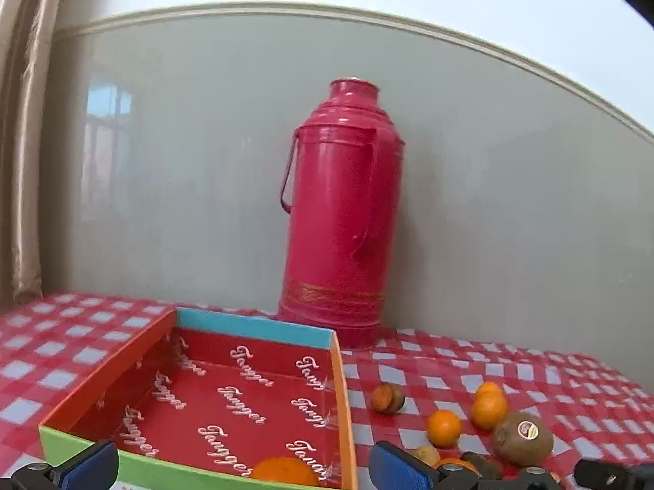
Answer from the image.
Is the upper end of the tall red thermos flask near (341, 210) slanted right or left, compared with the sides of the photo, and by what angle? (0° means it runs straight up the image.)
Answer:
right by 7°
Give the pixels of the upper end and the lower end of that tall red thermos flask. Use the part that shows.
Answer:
(353, 78) and (322, 343)
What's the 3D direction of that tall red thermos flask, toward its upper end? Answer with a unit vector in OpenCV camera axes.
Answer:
x=0.14, y=-0.99, z=-0.10
